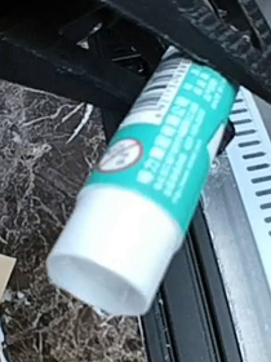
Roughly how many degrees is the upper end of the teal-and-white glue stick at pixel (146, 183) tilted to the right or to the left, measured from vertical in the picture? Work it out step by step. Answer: Ends: upper (202, 62); lower (90, 304)
Result: 25° to the right
